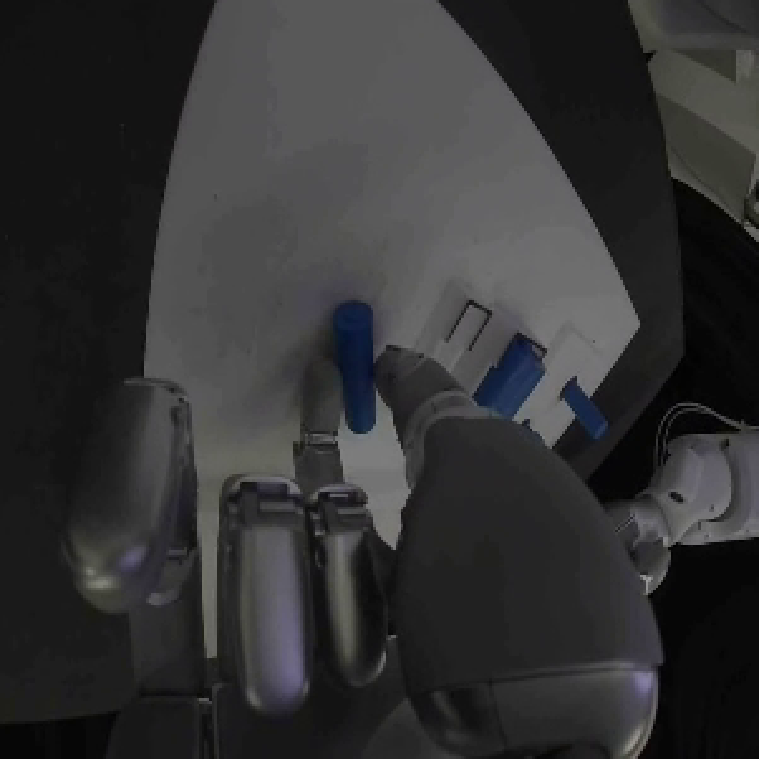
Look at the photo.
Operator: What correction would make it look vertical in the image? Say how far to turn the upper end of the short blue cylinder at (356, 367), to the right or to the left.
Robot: turn it 6 deg right
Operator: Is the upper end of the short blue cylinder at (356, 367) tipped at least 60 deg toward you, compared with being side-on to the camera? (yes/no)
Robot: no
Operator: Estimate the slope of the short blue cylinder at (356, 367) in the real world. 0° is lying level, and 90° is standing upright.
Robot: 3 deg
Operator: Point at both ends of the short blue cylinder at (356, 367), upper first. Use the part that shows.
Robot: (350, 301) and (363, 432)
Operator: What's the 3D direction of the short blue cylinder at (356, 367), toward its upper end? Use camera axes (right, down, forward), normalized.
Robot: x=-0.04, y=-0.69, z=-0.73
